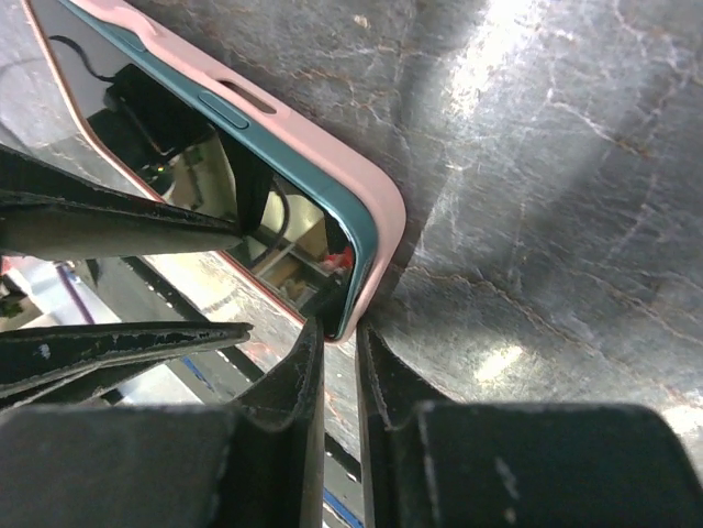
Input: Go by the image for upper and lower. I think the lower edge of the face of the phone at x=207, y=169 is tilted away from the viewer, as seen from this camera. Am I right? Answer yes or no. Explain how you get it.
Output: Normal (right, down, forward): x=-0.61, y=0.59, z=-0.52
Result: Yes.
